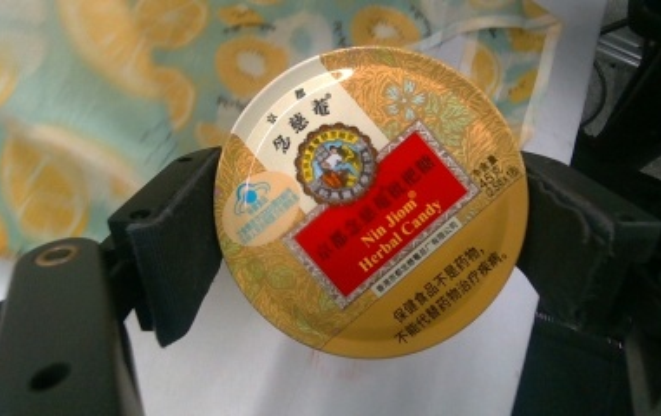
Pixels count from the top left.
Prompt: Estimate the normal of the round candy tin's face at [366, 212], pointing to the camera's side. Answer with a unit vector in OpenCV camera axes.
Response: x=-0.05, y=0.03, z=-1.00

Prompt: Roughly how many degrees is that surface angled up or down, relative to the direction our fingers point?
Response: 16 degrees up.

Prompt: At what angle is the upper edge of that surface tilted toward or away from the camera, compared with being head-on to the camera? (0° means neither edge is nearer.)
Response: 2 degrees toward.

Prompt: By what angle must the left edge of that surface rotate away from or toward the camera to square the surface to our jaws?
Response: Turn it 1 degree toward the camera.

